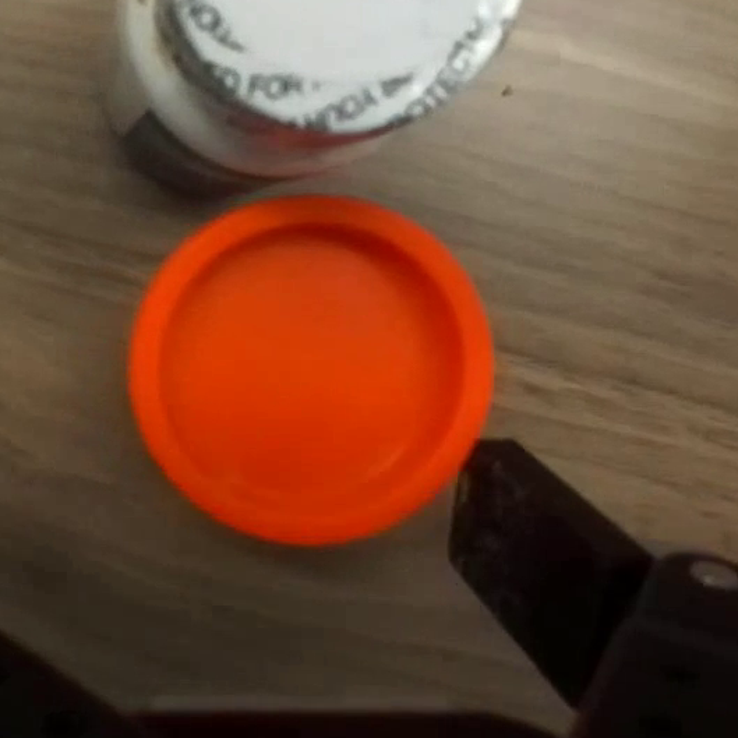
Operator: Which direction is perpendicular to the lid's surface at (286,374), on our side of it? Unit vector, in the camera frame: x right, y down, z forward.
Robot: (0.28, 0.14, -0.95)
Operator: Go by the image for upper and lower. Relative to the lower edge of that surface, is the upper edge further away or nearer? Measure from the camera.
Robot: Nearer
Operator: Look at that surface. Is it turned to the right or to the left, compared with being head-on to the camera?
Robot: To the right
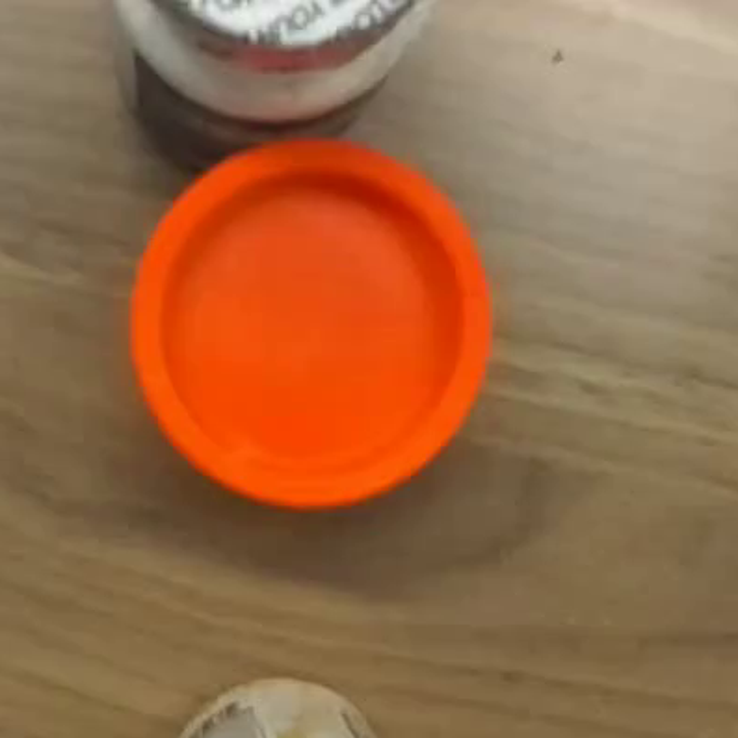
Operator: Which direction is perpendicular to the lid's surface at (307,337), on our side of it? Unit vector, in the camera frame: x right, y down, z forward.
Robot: (0.13, -0.01, -0.99)
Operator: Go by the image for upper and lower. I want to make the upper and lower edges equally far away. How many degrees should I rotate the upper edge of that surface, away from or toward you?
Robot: Turn it toward me by 2°
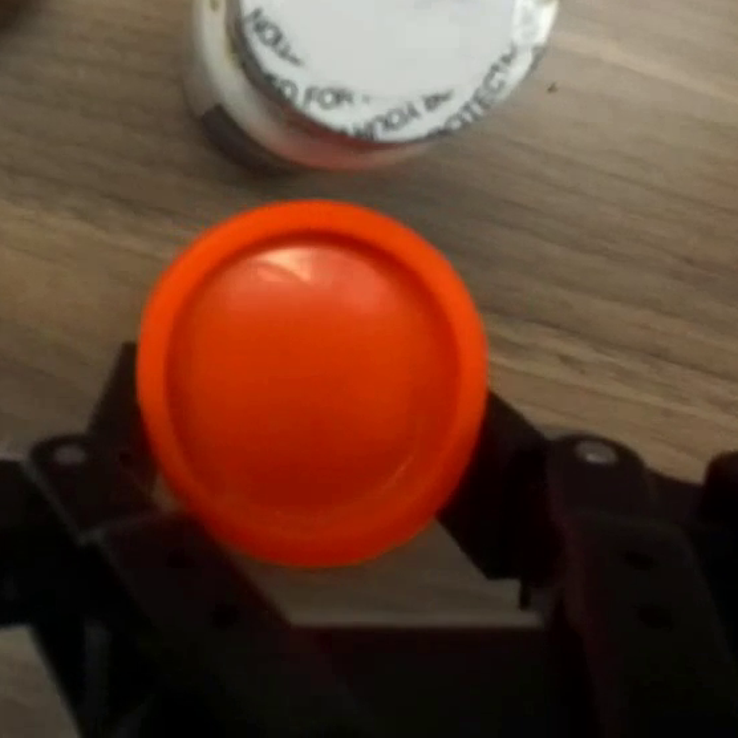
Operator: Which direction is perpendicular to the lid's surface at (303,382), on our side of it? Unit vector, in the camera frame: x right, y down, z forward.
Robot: (0.16, 0.08, -0.98)
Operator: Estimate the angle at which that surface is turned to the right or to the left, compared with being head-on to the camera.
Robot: To the right by 5°
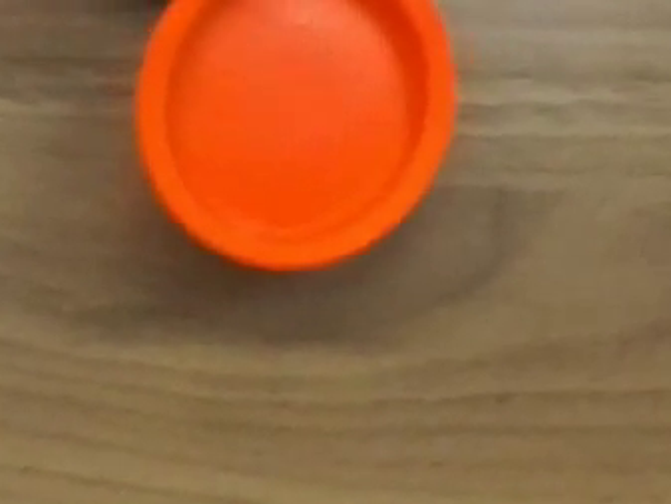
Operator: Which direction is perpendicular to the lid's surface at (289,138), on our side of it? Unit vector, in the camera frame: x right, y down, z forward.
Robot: (0.19, 0.05, -0.98)
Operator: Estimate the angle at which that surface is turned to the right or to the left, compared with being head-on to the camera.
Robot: To the right by 9°
